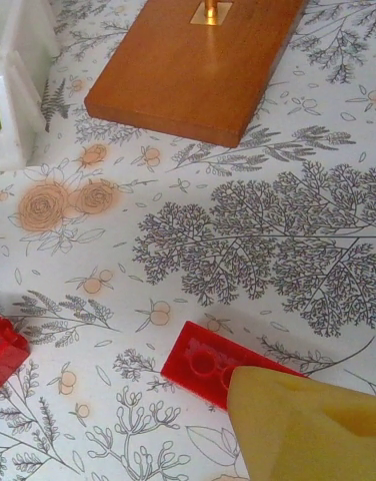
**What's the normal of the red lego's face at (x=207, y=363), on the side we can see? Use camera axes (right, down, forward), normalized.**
(-0.09, -0.40, -0.91)

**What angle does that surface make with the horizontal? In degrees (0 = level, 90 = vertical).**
3 deg

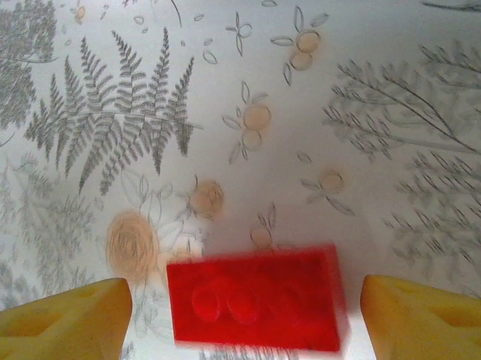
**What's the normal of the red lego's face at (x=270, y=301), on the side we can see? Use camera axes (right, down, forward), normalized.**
(-0.46, -0.08, -0.89)

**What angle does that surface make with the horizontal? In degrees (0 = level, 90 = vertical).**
2 deg

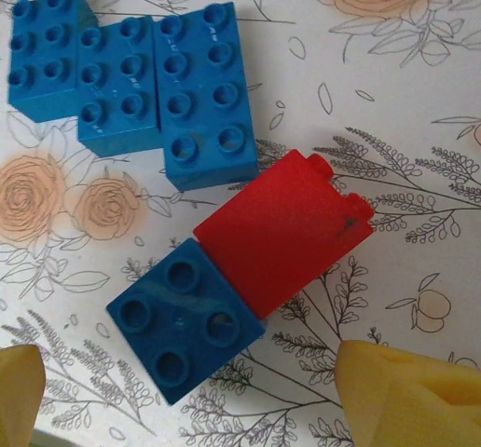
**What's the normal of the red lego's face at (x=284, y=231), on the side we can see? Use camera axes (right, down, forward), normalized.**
(-0.08, -0.18, -0.98)

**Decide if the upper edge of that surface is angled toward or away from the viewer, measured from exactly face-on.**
away

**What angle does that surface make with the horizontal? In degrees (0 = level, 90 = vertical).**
1 deg

